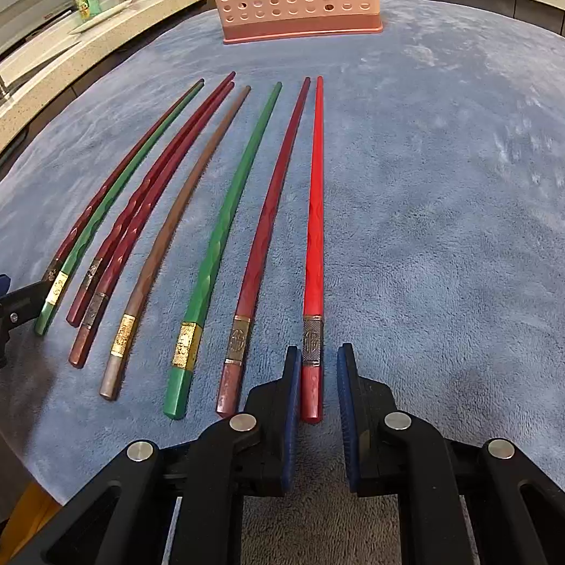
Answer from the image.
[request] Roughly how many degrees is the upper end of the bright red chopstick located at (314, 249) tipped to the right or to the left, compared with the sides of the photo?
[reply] right by 2°
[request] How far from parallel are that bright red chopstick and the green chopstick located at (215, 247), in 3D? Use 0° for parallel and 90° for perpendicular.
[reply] 5°
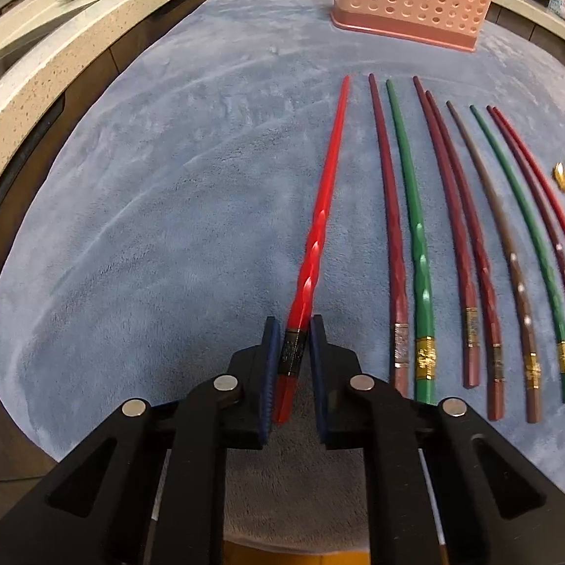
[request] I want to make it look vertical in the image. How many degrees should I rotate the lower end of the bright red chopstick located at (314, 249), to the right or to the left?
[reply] turn it right by 12°
